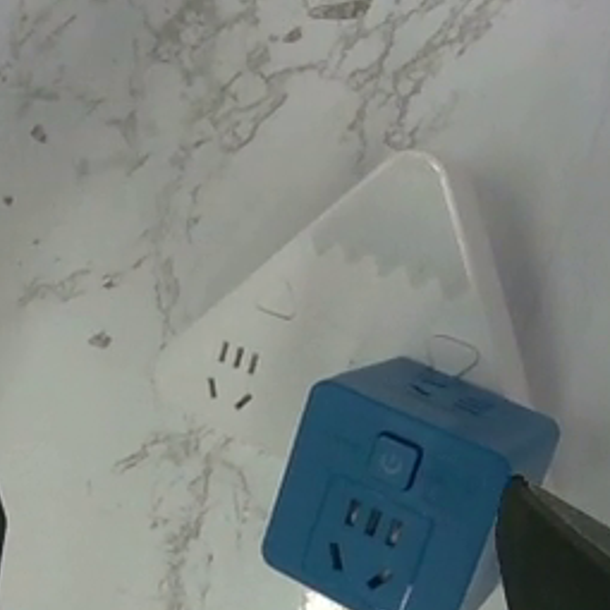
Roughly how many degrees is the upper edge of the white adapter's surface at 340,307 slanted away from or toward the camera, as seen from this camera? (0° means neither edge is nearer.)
Away from the camera by 2 deg

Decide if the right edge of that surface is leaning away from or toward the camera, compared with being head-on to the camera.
Toward the camera

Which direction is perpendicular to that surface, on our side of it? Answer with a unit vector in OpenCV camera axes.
(-0.41, -0.03, -0.91)

